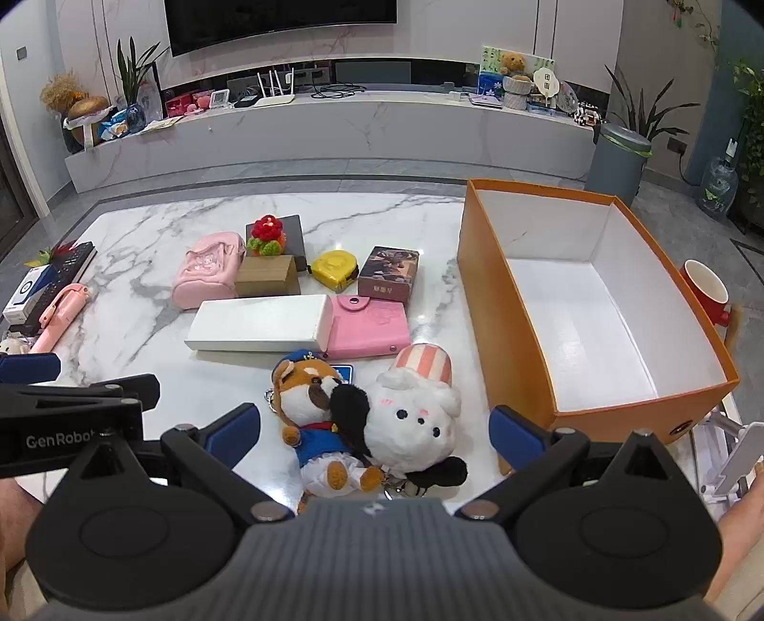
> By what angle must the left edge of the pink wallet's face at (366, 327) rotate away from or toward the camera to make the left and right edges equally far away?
Turn it 4 degrees toward the camera.
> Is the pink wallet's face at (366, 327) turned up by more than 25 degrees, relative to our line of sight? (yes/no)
Yes.
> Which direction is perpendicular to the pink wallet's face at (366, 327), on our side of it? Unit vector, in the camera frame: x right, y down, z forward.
x=-0.02, y=-0.68, z=-0.74
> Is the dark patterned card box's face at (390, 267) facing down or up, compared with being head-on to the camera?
Up.
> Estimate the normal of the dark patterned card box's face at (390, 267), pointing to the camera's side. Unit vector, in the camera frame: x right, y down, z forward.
x=0.05, y=-0.83, z=-0.55
